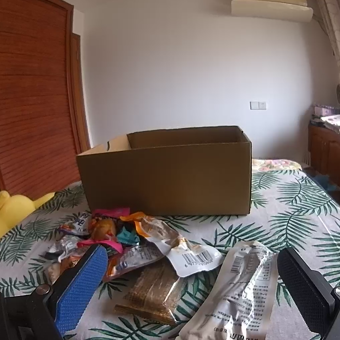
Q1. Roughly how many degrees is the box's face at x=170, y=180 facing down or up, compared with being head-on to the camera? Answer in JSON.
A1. {"direction": "down", "degrees": 24}

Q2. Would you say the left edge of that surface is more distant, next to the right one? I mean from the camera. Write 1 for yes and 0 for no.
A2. 1

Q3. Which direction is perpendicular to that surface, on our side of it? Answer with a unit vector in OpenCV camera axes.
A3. x=-0.21, y=0.36, z=-0.91

